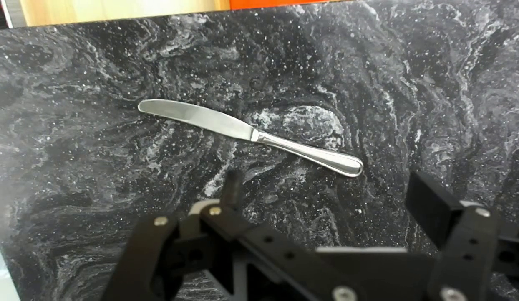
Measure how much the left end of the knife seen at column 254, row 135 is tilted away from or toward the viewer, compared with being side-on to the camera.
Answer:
toward by 1 deg
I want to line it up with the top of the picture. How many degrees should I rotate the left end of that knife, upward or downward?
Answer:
turn it down by 18 deg
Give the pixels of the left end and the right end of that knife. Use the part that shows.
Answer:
column 140, row 97 and column 362, row 170
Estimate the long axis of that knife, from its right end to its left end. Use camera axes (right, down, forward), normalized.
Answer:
x=-0.95, y=-0.31, z=-0.05
